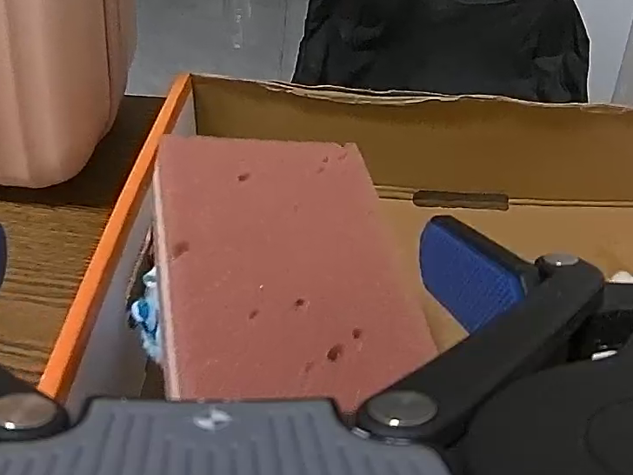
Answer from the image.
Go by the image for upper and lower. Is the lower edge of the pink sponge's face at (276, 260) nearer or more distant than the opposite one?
Nearer.

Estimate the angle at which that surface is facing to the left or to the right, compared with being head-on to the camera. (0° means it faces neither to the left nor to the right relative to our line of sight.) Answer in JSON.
{"direction": "right", "degrees": 17}

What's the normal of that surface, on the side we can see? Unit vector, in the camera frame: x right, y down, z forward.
x=0.28, y=-0.61, z=-0.74

